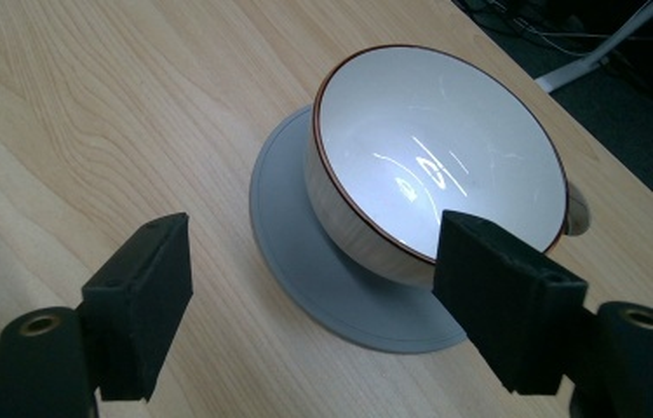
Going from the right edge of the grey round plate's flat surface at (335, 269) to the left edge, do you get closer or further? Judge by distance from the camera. closer
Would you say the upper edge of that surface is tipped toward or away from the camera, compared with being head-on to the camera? away
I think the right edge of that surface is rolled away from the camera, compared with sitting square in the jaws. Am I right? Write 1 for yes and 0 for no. 1
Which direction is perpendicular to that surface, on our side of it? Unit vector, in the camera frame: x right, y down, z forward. x=0.32, y=-0.42, z=-0.85
